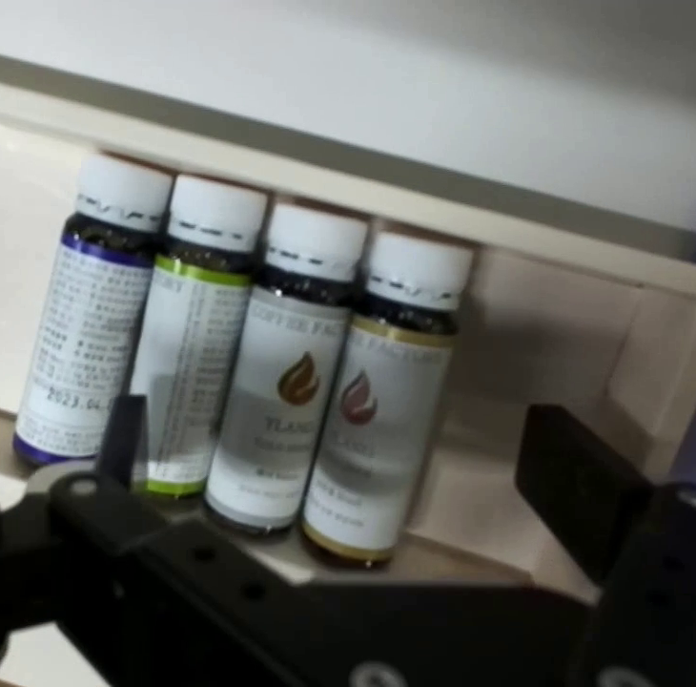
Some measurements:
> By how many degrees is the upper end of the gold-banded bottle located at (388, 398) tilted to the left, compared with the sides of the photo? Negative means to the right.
-15
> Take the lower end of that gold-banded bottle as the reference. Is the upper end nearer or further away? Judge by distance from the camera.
nearer
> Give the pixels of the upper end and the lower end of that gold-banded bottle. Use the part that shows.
(431, 239) and (345, 559)
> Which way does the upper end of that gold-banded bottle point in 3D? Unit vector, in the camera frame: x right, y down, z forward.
(0.23, -0.95, -0.21)
